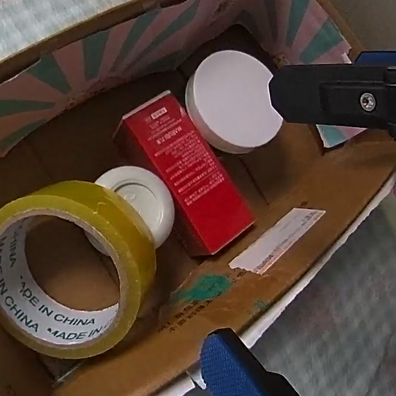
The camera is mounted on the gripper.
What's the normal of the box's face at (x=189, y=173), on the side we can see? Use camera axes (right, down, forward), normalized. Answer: x=0.37, y=-0.15, z=-0.91
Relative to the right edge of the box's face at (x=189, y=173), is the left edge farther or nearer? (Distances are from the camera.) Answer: nearer
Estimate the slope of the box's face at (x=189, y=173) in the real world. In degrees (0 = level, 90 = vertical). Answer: 2 degrees
